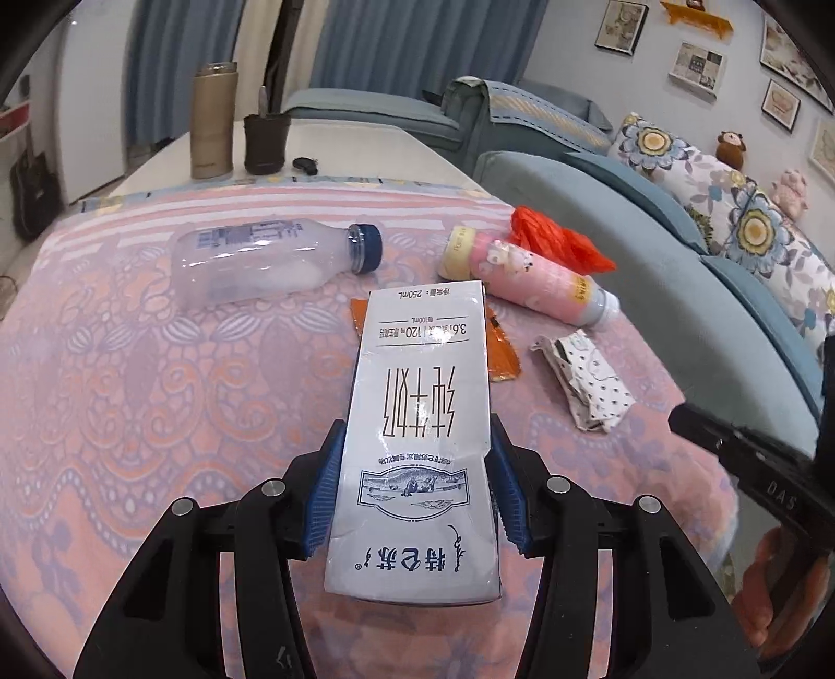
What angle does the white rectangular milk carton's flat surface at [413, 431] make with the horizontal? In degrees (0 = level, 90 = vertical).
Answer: 25 degrees
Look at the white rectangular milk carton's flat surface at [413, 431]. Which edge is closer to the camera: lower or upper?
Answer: the lower edge
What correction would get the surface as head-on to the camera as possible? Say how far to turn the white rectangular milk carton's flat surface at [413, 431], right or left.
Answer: turn it right by 12 degrees
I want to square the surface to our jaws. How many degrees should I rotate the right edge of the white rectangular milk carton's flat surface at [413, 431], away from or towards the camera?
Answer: turn it away from the camera by 12 degrees
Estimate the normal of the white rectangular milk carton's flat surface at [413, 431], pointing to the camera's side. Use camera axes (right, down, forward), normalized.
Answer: [-0.18, -0.61, -0.77]
